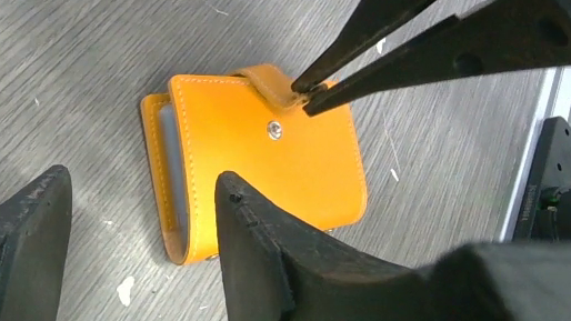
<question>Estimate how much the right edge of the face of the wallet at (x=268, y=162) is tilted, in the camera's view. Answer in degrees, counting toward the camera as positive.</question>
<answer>-44</answer>
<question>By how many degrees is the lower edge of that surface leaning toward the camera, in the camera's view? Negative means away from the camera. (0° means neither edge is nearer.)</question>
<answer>11</answer>
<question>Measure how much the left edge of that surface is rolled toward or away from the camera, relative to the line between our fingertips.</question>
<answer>30° toward the camera.</answer>
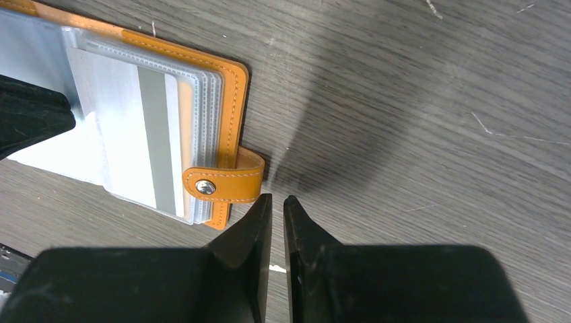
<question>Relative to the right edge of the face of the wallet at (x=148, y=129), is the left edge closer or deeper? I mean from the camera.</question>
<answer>Deeper.</answer>
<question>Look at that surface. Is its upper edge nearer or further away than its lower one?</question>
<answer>Nearer.</answer>
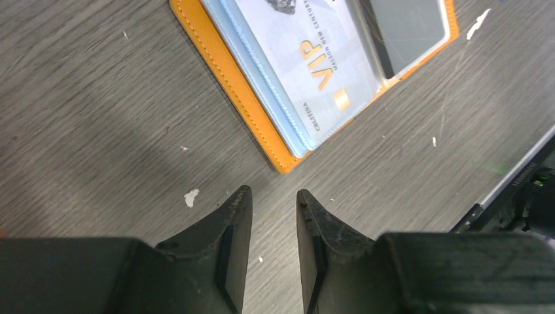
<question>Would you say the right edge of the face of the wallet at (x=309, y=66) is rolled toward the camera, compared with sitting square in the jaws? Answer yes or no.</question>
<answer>No.</answer>
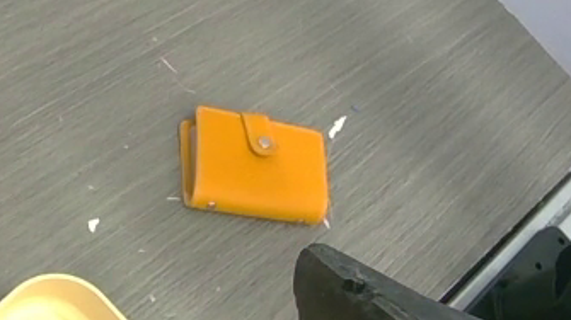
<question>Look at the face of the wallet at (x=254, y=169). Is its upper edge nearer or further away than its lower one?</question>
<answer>Further away.</answer>
